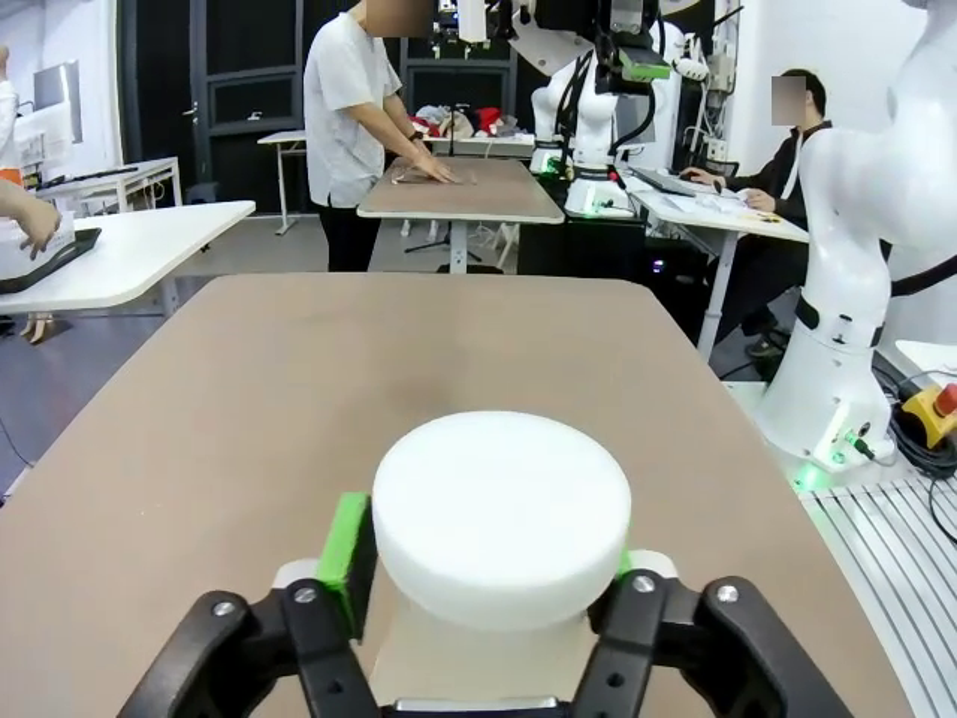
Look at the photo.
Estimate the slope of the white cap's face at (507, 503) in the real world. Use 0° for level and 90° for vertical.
4 degrees
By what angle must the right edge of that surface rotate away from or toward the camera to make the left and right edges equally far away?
0 degrees
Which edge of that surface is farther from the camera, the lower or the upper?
upper
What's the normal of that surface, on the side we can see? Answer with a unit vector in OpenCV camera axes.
[-0.03, -0.87, -0.50]
